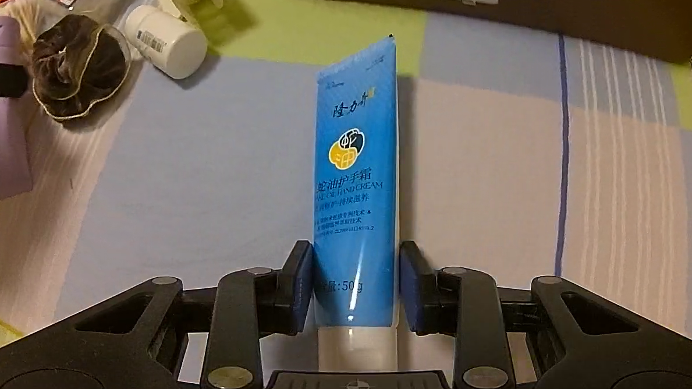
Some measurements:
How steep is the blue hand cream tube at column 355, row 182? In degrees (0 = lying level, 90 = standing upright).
3°
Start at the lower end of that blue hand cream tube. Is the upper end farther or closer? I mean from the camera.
Farther
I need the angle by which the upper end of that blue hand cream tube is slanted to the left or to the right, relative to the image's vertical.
0°
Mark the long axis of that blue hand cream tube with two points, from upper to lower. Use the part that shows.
column 355, row 34 and column 356, row 329
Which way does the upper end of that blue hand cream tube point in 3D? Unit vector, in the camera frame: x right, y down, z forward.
[0.01, -0.96, 0.27]
